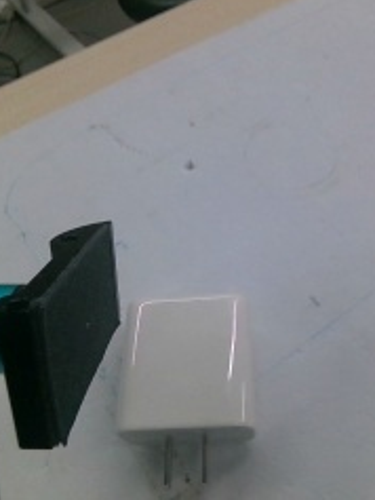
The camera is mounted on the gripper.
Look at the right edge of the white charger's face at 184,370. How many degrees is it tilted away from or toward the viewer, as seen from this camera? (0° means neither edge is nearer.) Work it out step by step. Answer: Normal (right, down, forward): x=-0.13, y=-0.52, z=-0.85
Result: 8° toward the viewer
